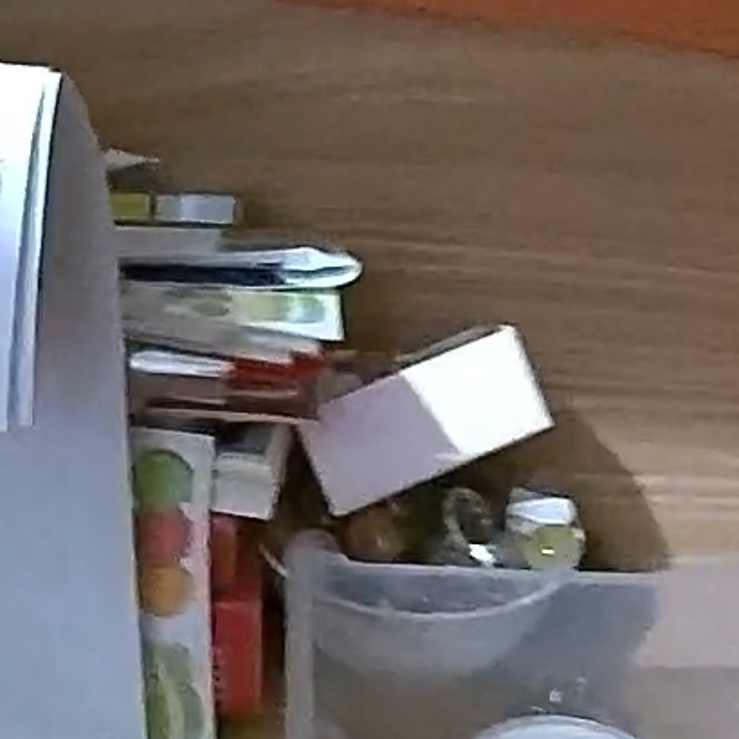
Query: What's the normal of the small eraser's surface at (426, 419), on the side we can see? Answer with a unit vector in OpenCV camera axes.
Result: [0.00, 0.08, -1.00]
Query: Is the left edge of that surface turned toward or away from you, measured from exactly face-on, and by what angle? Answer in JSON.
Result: {"direction": "toward", "degrees": 3}
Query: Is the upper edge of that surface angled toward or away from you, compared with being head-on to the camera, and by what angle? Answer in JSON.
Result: {"direction": "toward", "degrees": 7}
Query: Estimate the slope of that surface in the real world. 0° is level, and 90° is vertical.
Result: 72°
